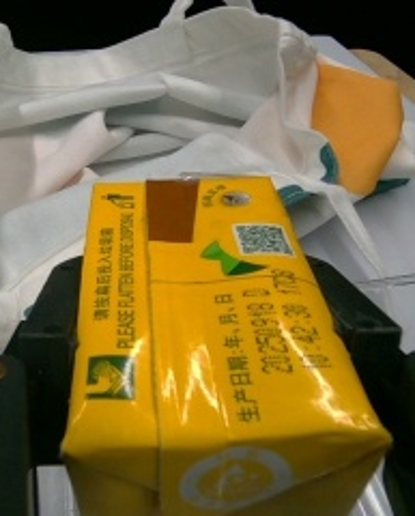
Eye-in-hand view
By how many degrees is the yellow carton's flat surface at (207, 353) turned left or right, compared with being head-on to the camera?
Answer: Right by 5°.
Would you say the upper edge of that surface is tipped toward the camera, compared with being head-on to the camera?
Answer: No.
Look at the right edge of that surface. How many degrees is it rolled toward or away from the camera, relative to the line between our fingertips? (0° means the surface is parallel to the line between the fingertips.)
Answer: Toward the camera by 2°.
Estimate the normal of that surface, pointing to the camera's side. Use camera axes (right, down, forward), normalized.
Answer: x=0.07, y=-0.71, z=-0.70
